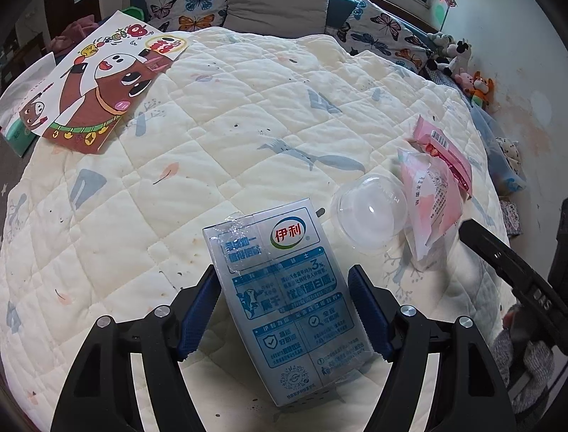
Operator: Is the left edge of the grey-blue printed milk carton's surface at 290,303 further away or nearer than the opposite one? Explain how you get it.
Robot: Normal (right, down, forward): (0.20, -0.33, -0.92)
Result: Nearer
